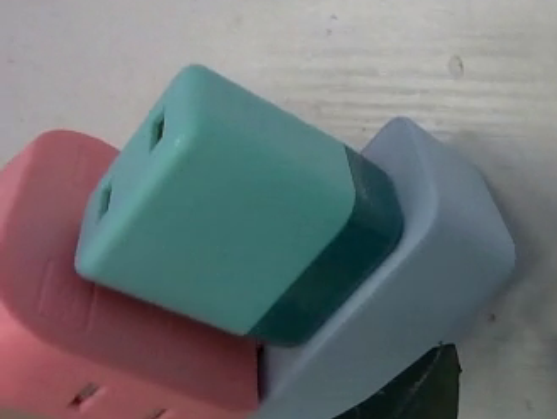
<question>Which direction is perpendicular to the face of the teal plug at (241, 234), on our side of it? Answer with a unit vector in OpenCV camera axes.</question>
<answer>(0.10, 0.57, -0.82)</answer>
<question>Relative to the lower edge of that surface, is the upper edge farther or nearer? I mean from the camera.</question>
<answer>nearer</answer>
